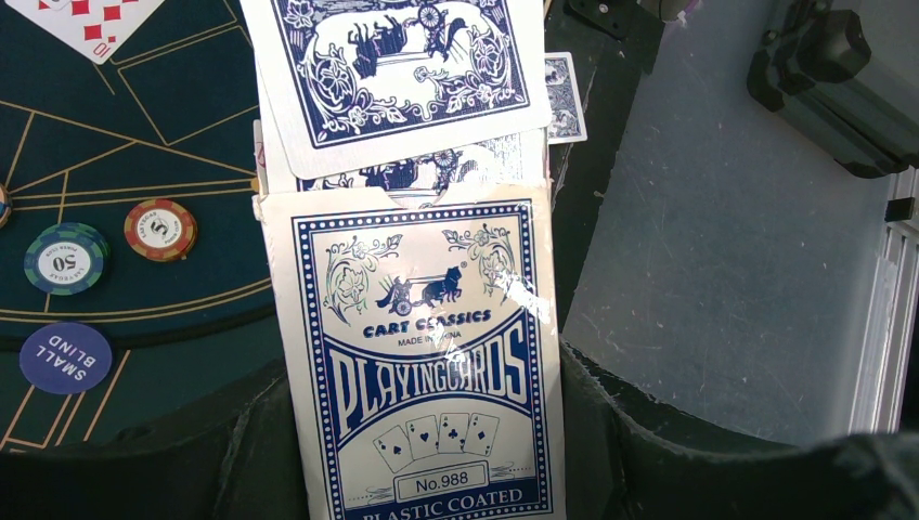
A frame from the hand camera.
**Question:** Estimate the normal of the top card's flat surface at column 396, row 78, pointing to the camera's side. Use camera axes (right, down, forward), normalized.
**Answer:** (0.28, 0.03, -0.96)

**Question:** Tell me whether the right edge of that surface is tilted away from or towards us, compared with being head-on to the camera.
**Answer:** Away from us.

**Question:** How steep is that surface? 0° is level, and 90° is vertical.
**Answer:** 7°.

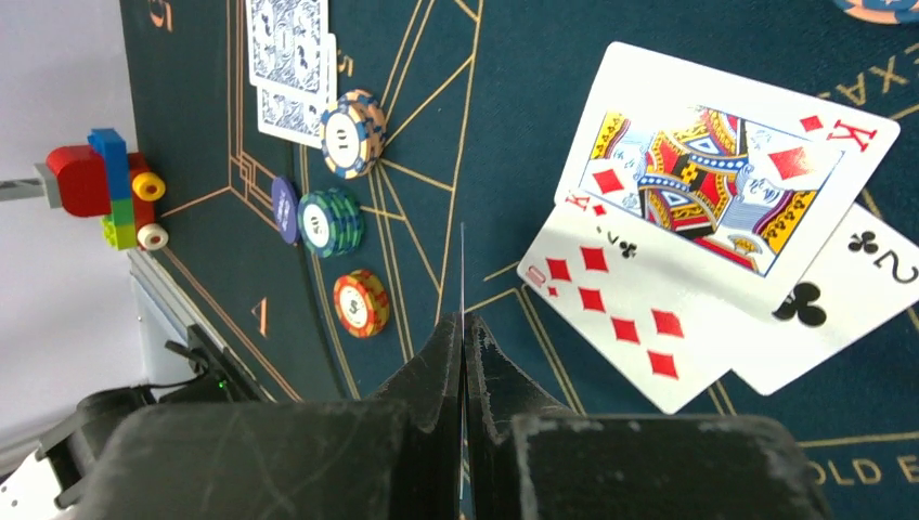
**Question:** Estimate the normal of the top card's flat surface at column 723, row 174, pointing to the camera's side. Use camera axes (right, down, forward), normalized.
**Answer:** (-0.66, 0.24, -0.72)

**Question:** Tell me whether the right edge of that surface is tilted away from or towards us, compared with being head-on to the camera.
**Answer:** Towards us.

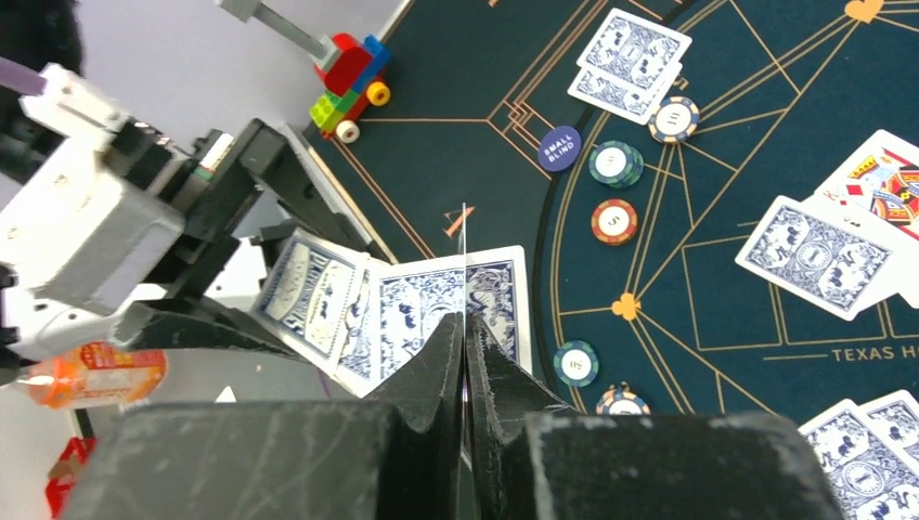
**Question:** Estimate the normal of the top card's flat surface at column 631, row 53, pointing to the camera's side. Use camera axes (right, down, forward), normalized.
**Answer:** (-0.51, -0.17, -0.85)

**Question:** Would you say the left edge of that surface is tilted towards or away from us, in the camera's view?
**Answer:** Away from us.

